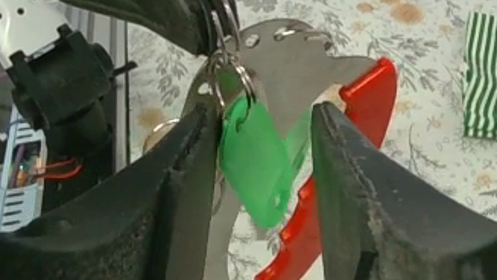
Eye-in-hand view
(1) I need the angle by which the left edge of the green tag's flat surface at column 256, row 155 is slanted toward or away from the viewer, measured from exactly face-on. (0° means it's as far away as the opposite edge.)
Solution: toward by 19 degrees
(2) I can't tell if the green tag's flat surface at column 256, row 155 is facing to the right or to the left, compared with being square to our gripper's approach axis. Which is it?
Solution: right
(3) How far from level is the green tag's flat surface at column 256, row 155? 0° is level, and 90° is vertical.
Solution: 70 degrees
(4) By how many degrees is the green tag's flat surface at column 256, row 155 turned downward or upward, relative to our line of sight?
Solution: down by 32 degrees
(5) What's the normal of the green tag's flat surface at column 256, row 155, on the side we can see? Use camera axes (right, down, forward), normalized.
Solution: [0.27, 0.49, -0.83]
